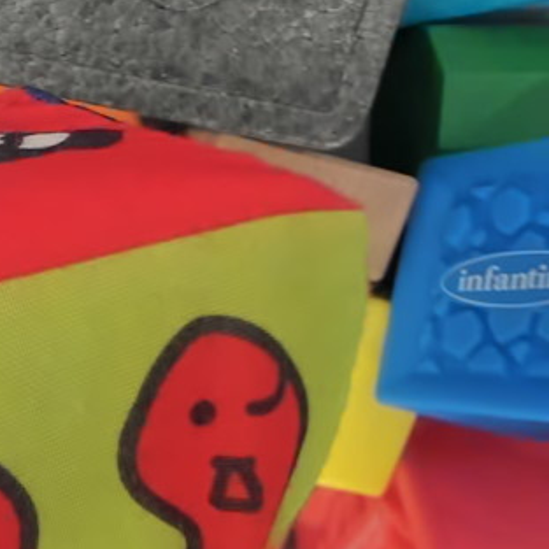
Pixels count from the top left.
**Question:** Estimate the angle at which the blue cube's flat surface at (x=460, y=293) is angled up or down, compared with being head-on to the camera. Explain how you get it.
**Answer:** Normal (right, down, forward): [-0.70, -0.22, -0.68]
Result: 15° up.

